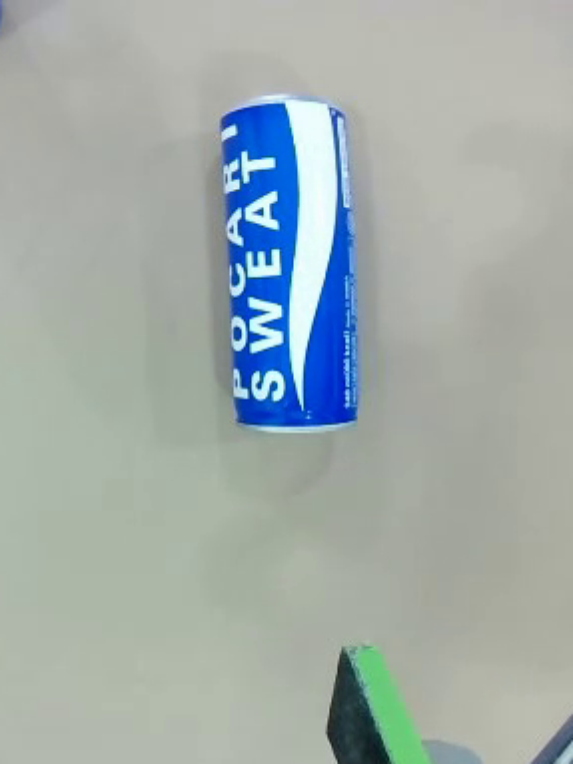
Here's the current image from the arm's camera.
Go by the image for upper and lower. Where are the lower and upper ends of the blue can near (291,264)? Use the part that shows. (293,431) and (282,96)
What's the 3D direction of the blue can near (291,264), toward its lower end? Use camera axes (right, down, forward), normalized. (0.00, 1.00, 0.06)
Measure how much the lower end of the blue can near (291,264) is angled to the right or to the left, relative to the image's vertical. 2 degrees to the right
